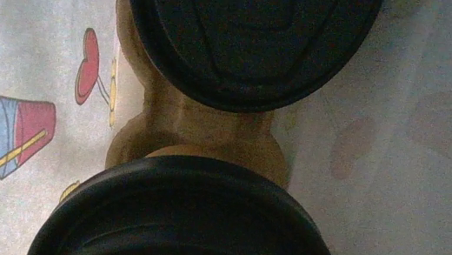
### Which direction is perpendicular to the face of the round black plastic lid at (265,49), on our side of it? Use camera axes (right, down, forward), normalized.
x=0.06, y=0.24, z=-0.97

